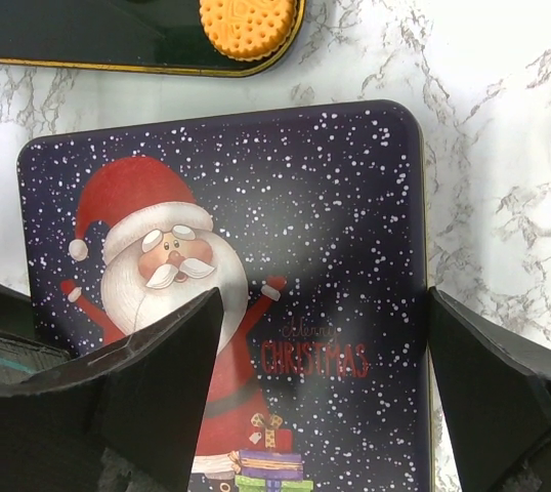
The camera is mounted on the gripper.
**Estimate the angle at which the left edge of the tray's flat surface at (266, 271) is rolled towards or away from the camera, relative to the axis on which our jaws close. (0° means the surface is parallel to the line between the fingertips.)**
12° away from the camera

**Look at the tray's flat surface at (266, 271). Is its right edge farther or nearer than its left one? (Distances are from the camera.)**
Nearer

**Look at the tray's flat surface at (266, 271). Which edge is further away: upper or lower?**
The lower edge

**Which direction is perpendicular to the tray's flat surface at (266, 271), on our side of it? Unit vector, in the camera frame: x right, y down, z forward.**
(-0.33, 0.08, -0.94)

